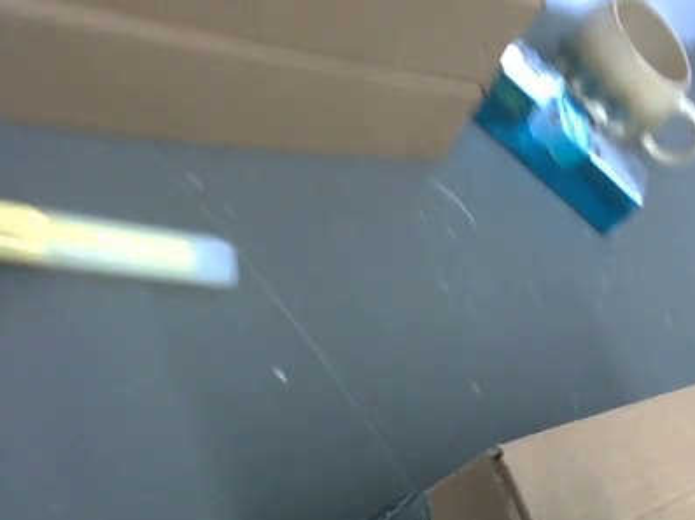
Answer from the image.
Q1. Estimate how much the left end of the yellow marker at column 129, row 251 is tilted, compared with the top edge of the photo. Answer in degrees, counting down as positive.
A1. -8

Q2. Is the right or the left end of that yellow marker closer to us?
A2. Left

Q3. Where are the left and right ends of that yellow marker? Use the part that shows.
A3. column 0, row 233 and column 238, row 267

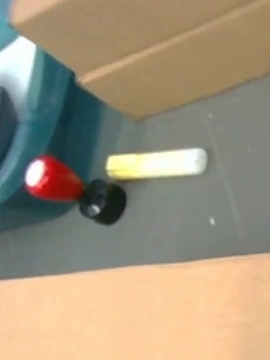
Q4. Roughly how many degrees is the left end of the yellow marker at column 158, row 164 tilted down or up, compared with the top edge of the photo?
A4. 4° down

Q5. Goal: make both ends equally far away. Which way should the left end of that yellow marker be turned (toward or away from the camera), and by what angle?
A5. Turn it 46° toward the camera

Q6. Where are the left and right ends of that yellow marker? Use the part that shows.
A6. column 106, row 168 and column 208, row 161

